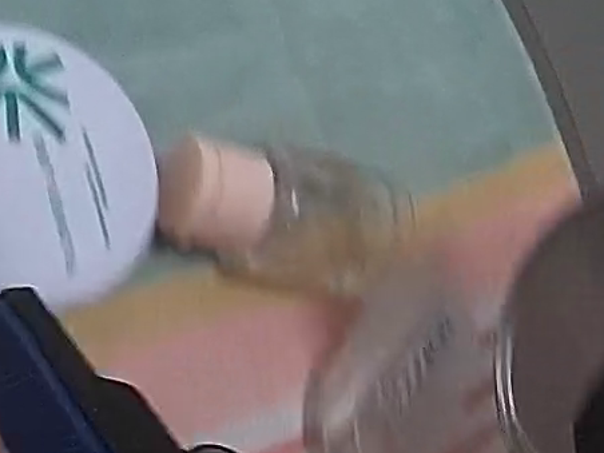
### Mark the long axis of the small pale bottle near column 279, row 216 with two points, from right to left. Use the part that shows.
column 402, row 249 and column 153, row 183

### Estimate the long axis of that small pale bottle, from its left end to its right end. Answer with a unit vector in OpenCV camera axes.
[0.70, 0.18, 0.69]

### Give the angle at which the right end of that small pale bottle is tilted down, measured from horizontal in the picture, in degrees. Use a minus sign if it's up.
15

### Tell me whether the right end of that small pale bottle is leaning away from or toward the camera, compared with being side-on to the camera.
away

